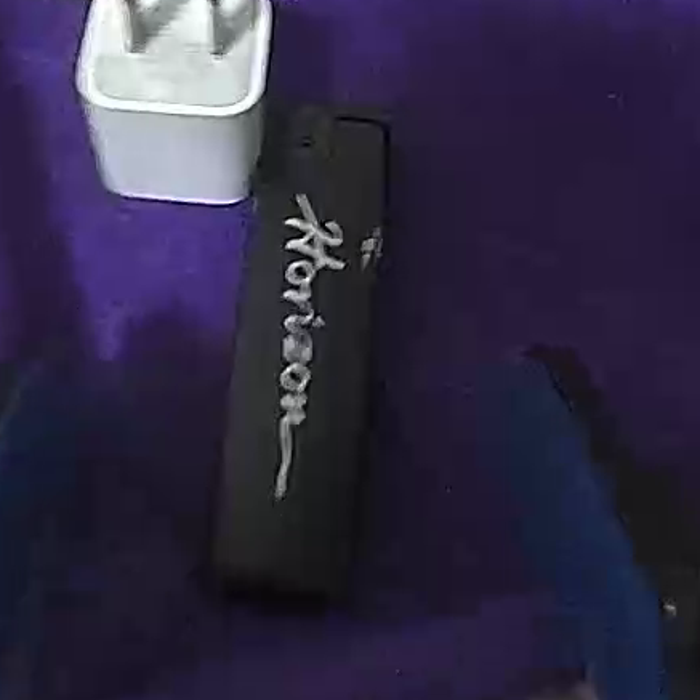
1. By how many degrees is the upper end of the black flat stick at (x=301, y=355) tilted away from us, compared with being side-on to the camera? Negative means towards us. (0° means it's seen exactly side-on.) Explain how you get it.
Ends: upper (x=321, y=107); lower (x=279, y=602)
Axis, lower to upper (right, down, forward): [0.06, -0.95, 0.31]
Result: 19
